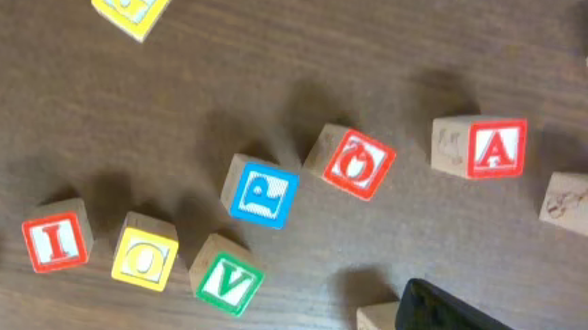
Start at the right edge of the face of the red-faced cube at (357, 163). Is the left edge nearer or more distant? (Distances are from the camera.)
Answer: nearer
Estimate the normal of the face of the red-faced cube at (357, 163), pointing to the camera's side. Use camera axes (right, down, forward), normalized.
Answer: (0.31, 0.19, -0.93)
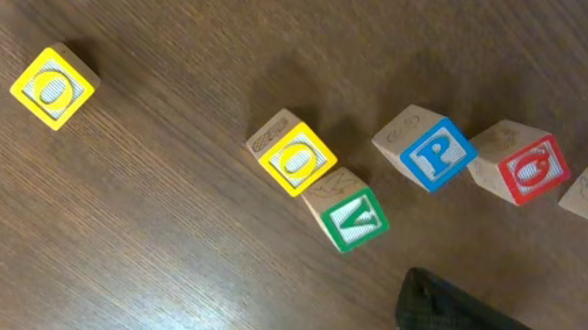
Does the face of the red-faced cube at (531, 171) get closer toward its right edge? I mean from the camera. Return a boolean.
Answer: false
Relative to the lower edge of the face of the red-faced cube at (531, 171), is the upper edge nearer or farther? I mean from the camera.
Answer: nearer
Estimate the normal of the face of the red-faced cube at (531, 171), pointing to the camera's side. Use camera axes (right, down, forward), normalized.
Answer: (0.30, 0.33, -0.90)
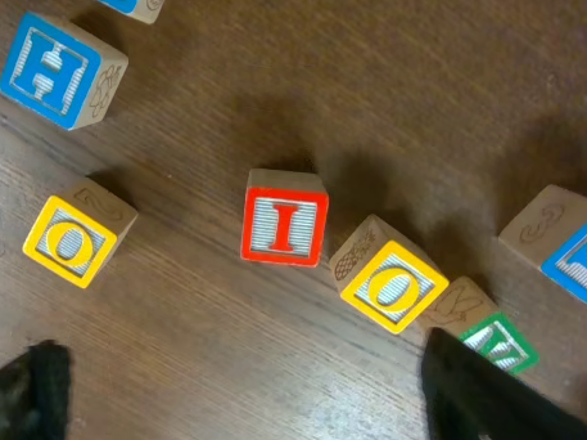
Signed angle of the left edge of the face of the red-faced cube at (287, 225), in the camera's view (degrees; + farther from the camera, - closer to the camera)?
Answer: -2
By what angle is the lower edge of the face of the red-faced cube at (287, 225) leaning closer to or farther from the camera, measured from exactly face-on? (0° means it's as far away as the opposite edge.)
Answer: 22° farther from the camera
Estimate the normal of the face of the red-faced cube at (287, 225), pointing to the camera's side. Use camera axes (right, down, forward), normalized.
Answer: (0.05, 0.37, -0.93)
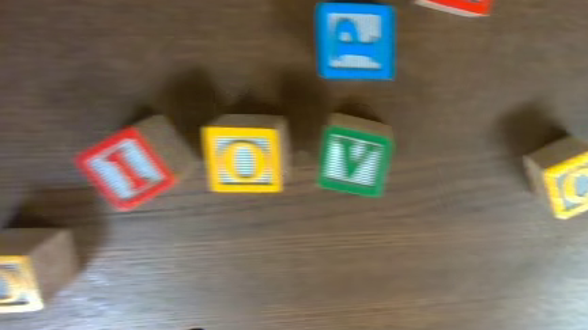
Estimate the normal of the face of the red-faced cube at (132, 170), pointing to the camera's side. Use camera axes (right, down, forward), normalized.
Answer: (-0.14, 0.31, -0.94)
